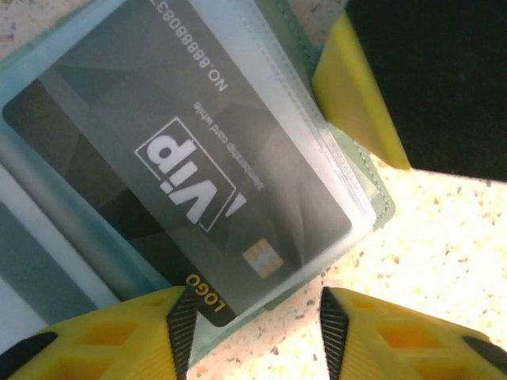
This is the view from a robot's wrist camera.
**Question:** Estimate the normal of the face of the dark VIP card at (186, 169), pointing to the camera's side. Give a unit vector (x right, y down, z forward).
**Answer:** x=0.19, y=0.14, z=-0.97

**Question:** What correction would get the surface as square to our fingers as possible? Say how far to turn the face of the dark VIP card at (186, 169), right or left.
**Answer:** turn it left by 13°

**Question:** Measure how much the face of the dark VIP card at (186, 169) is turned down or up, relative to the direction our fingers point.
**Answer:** up by 19°

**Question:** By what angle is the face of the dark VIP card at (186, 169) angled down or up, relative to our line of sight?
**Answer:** down by 4°

